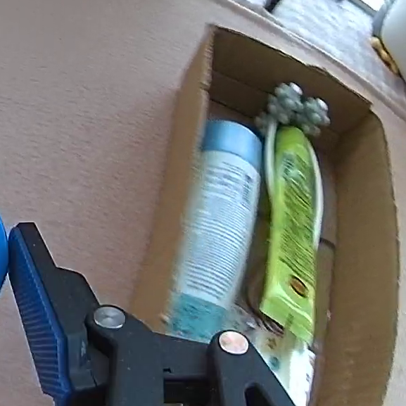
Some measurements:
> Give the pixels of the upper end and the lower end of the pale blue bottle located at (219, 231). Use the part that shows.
(235, 121) and (189, 339)
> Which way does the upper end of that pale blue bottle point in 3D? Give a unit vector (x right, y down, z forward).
[0.17, -0.81, 0.56]
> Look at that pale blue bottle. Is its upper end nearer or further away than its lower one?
Further away
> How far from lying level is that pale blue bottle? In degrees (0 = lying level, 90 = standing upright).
2°
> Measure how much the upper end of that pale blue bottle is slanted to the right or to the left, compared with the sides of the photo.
12° right
